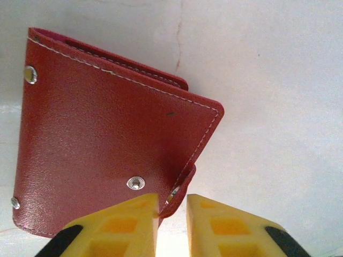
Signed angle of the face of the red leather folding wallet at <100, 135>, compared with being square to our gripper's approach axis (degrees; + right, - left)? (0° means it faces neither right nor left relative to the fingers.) 4
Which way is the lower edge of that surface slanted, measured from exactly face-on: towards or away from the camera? Away
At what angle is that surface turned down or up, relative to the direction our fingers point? 0 degrees
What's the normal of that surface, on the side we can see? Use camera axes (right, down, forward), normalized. (0.07, 0.44, -0.89)
